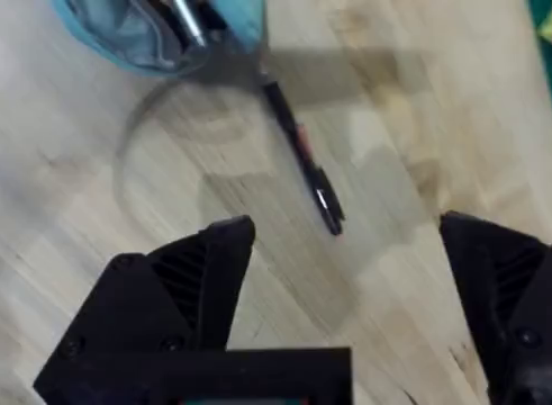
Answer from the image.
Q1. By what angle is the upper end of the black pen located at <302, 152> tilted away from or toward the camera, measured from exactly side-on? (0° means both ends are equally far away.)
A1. 16 degrees toward the camera

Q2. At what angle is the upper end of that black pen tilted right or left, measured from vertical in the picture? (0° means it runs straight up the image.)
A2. 26 degrees left

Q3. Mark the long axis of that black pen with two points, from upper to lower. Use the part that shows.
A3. <260, 67> and <342, 232>

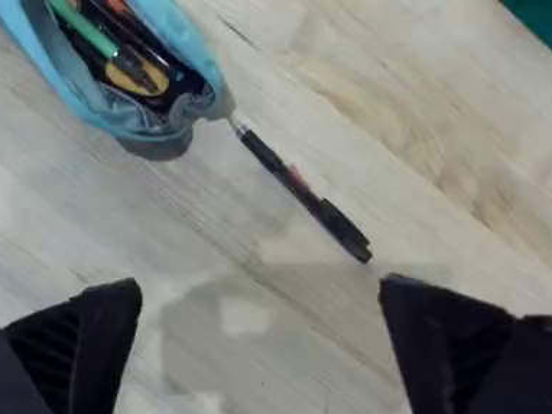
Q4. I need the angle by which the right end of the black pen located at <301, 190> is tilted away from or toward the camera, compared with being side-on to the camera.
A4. 1 degree away from the camera

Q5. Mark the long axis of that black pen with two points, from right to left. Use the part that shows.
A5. <371, 258> and <230, 121>

